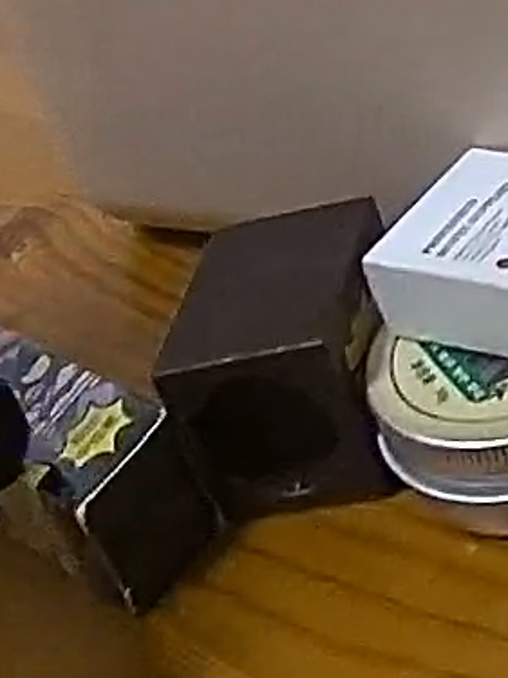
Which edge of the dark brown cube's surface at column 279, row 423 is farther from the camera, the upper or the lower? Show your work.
Normal (right, down, forward): x=-0.30, y=0.55, z=-0.78
Result: The lower edge.
